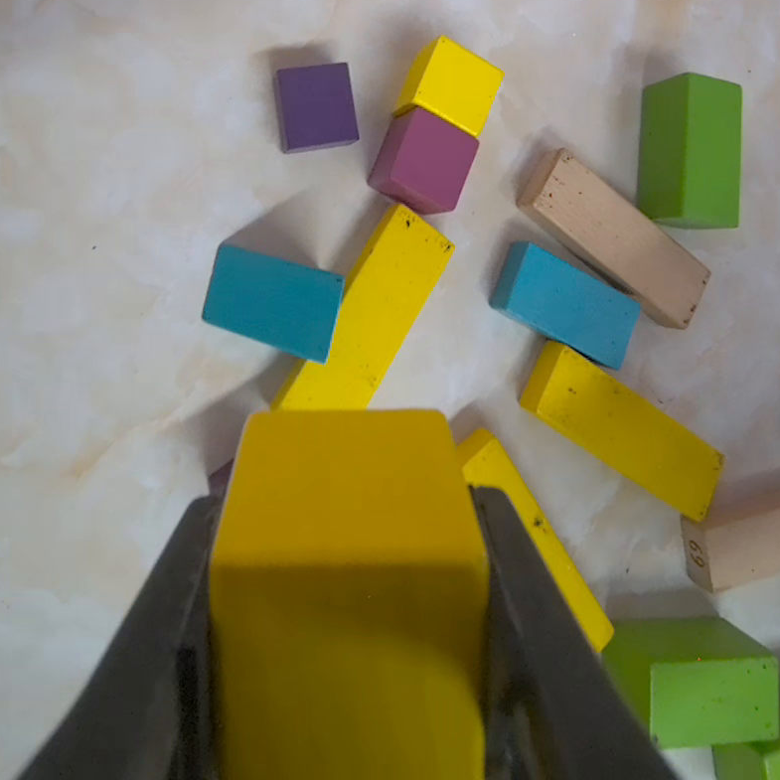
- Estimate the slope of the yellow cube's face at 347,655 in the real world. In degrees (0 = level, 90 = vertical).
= 18°
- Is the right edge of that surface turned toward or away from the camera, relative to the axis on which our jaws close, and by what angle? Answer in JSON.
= {"direction": "away", "degrees": 2}
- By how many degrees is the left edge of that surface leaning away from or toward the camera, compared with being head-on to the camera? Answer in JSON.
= {"direction": "toward", "degrees": 3}
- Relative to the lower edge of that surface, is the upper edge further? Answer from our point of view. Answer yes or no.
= no
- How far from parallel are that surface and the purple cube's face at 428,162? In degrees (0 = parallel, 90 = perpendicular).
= 18°
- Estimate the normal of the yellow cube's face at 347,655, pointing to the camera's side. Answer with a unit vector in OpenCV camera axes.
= [0.10, 0.39, -0.92]
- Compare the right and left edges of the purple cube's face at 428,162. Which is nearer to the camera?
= the left edge
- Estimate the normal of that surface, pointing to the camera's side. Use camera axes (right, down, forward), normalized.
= [0.35, 0.19, -0.92]
